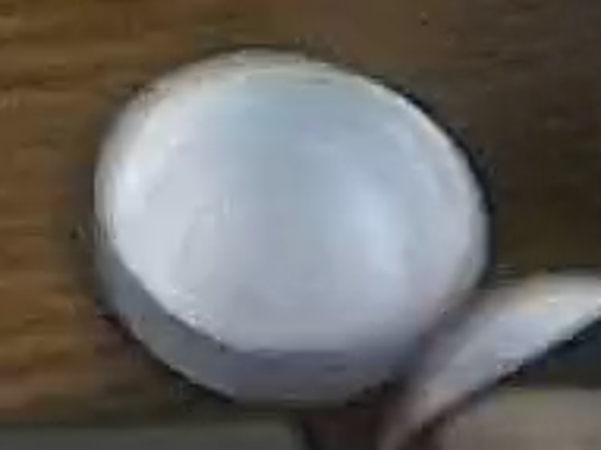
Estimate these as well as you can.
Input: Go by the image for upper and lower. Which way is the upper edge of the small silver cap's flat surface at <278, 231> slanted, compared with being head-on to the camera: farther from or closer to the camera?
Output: Farther.
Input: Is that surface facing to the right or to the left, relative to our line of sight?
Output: Right.
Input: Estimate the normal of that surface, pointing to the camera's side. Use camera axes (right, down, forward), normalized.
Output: [0.15, -0.52, -0.84]
